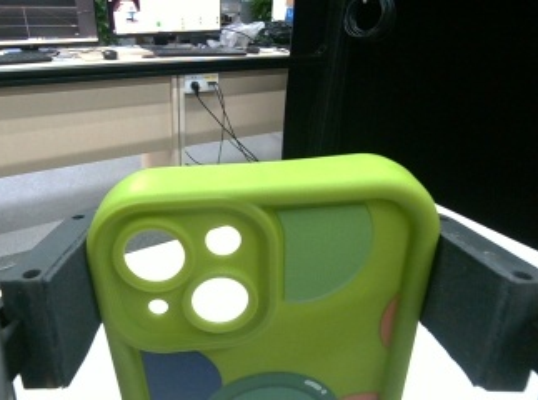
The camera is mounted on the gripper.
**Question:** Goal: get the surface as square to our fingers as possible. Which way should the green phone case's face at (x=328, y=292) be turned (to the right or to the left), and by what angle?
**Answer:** turn it 1° left

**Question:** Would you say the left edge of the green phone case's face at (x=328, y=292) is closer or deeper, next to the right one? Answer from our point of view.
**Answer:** closer

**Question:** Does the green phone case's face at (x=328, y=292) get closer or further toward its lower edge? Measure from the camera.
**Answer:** further

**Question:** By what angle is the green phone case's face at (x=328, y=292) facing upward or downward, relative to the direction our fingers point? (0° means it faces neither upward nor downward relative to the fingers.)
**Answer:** 3° down

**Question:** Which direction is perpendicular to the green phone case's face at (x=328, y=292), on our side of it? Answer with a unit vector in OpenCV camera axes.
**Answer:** (0.14, 0.34, -0.93)

